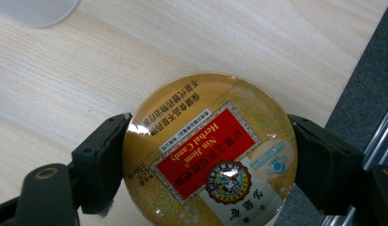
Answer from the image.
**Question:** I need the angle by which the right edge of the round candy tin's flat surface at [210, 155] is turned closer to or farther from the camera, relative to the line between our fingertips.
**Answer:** 0°

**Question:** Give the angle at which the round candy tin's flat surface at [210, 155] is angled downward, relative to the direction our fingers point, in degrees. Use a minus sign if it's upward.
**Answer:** -15

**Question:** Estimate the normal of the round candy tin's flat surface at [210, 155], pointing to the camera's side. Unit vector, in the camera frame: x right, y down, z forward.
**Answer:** x=0.04, y=0.05, z=-1.00

